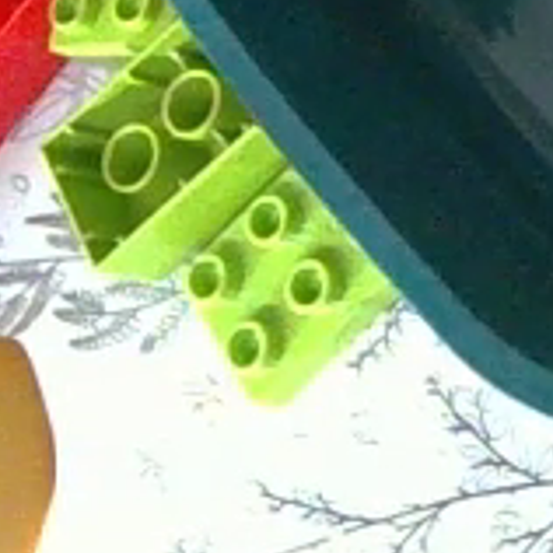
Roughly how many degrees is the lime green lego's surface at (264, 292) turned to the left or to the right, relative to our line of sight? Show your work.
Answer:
Normal (right, down, forward): x=-0.56, y=-0.08, z=-0.83
Result: To the left by 34 degrees.
